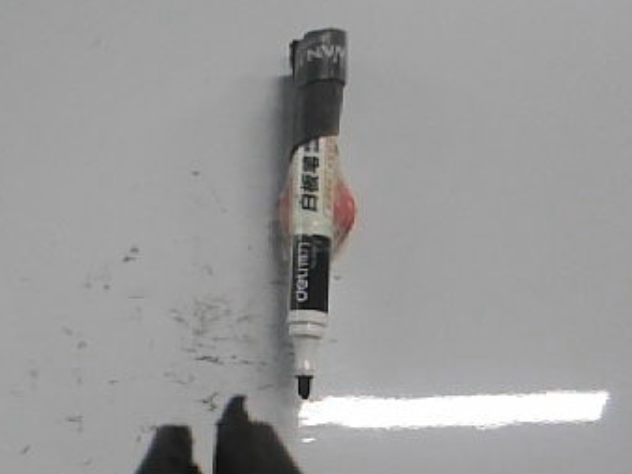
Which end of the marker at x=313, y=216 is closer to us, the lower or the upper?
Lower.
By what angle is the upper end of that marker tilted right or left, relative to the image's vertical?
3° right.
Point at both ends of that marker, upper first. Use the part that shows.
x=322, y=28 and x=305, y=398
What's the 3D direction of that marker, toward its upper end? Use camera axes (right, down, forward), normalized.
[0.04, -0.97, 0.24]
